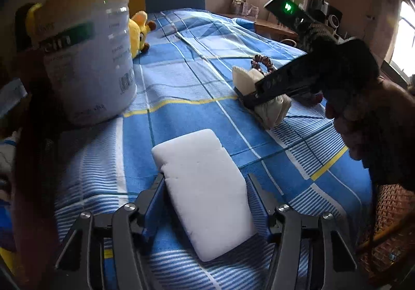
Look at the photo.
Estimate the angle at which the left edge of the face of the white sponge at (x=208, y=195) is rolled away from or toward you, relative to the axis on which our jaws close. toward by 4 degrees
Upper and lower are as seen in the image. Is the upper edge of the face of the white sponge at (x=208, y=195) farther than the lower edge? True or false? true
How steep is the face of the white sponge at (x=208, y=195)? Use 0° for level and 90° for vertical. 8 degrees
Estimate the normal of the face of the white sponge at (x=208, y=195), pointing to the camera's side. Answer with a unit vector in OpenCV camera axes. x=0.10, y=-0.53, z=-0.84
